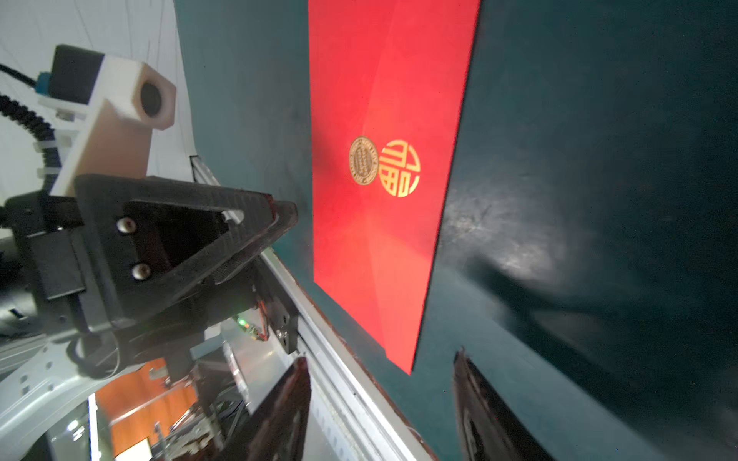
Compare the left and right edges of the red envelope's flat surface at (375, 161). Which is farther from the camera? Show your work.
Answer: Normal (right, down, forward): (-0.73, 0.25, -0.63)
Result: Left.
